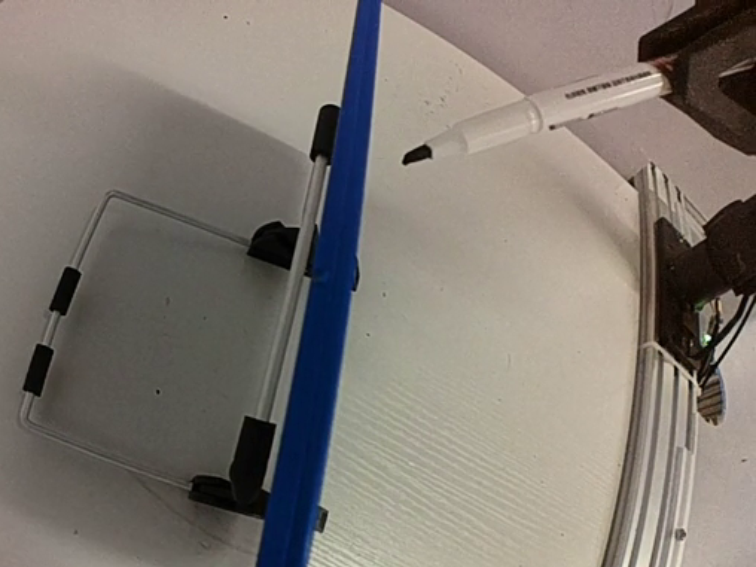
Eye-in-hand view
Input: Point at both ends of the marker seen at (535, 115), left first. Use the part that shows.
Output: (402, 161) and (671, 76)
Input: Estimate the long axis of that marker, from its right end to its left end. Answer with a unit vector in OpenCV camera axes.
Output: [-0.93, 0.37, -0.07]
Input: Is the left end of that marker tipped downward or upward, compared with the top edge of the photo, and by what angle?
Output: Down by 18°.
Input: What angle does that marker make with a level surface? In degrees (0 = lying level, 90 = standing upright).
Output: 31°.
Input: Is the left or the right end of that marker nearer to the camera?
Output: Left.
